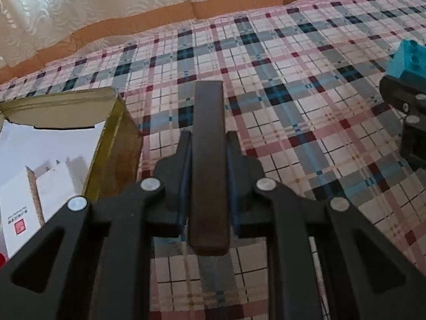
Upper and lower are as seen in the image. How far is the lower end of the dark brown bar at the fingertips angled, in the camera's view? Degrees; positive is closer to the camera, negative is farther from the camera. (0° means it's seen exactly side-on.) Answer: 34
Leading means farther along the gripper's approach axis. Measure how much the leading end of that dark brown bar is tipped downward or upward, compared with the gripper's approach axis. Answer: 24 degrees up
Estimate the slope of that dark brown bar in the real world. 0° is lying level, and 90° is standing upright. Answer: 1 degree
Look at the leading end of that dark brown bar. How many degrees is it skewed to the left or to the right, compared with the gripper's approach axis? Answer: 0 degrees
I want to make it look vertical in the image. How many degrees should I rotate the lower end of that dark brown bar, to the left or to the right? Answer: turn it 1 degree left
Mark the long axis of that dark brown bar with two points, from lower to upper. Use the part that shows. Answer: (209, 255) and (208, 81)
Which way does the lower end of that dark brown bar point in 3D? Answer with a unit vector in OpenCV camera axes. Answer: (0.02, 0.85, -0.52)
